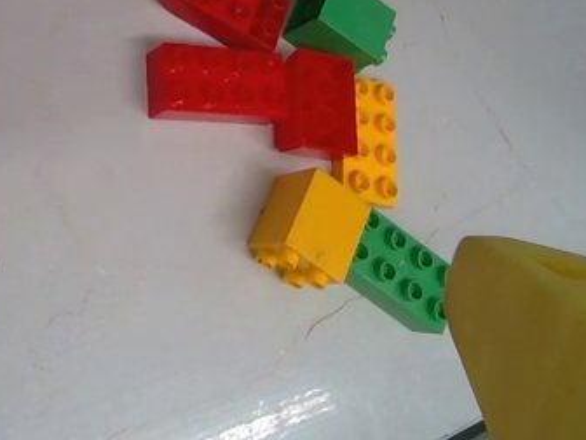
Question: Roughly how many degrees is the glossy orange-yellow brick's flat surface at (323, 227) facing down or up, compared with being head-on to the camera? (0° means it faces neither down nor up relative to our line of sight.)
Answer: 5° up

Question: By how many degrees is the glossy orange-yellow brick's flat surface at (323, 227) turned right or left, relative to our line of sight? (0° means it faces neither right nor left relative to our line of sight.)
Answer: 35° right

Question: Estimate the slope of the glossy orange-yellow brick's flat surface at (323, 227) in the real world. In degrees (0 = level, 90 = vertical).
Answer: 2°

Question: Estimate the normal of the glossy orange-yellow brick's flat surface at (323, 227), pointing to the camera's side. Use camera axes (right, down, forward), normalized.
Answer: [0.54, -0.08, -0.84]

